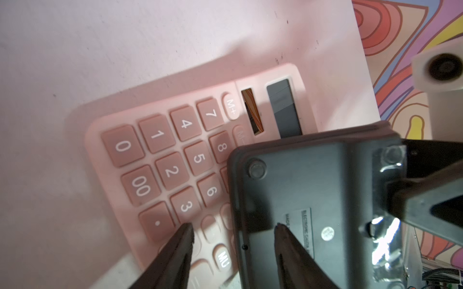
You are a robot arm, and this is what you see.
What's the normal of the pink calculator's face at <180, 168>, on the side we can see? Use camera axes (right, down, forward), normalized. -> x=0.46, y=-0.02, z=-0.89
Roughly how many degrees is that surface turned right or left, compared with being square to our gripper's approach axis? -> right by 31°
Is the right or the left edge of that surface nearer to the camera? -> left
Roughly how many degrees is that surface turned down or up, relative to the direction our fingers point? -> up by 29°
